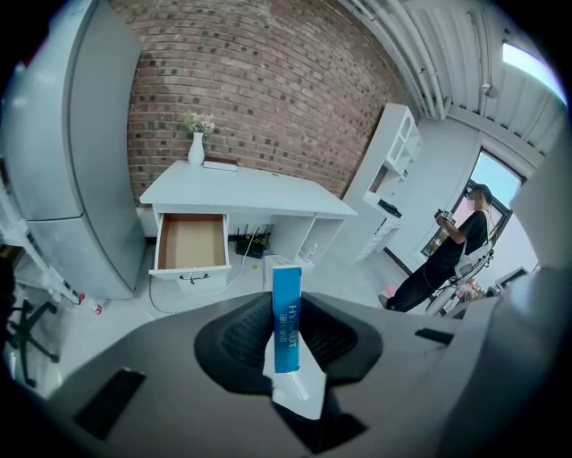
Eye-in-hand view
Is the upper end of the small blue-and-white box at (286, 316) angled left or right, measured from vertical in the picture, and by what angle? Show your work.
Ends: upper (286, 265); lower (287, 373)
Result: 0°
